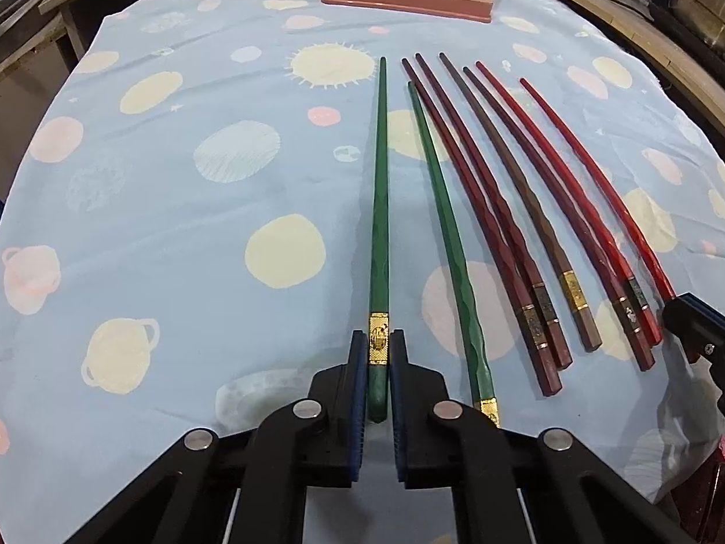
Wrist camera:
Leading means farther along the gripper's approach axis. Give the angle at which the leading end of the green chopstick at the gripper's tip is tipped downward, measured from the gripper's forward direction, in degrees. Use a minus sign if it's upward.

-41

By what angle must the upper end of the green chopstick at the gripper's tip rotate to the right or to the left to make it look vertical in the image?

Turn it 1 degree left

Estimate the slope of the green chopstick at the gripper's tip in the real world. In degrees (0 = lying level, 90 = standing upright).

2 degrees

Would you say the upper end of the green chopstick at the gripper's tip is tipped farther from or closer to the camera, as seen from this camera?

Farther

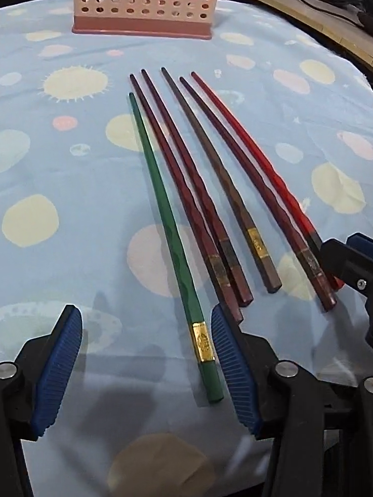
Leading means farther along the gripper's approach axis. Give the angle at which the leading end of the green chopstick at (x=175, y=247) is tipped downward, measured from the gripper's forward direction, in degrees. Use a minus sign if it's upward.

-41

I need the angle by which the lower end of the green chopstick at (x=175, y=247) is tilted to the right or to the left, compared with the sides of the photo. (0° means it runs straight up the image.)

16 degrees right

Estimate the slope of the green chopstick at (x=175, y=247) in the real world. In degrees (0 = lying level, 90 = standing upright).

1 degree

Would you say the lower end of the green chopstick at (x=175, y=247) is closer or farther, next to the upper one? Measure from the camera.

Closer

